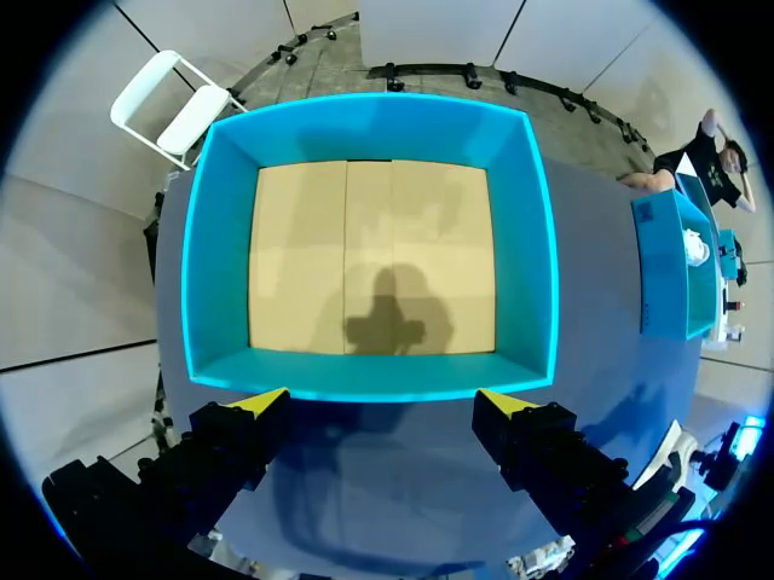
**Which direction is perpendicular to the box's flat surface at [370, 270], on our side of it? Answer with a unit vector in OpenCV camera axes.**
[0.02, -0.02, -1.00]

